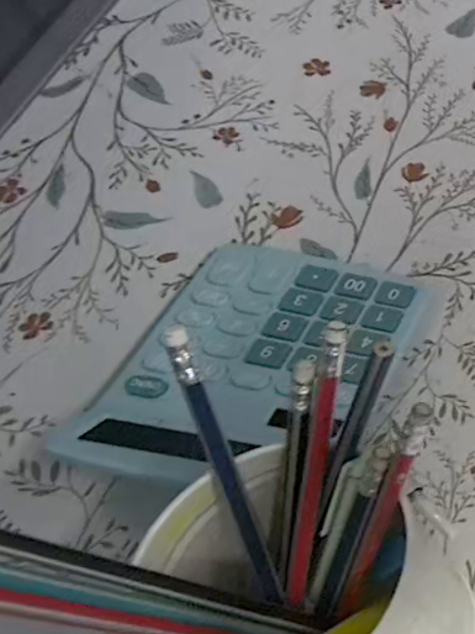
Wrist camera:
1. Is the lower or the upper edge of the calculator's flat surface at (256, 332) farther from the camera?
Upper.
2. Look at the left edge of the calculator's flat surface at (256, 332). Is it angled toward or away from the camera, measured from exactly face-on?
Away.
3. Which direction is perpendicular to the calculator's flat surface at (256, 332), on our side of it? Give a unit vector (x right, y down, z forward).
(-0.29, -0.64, -0.71)
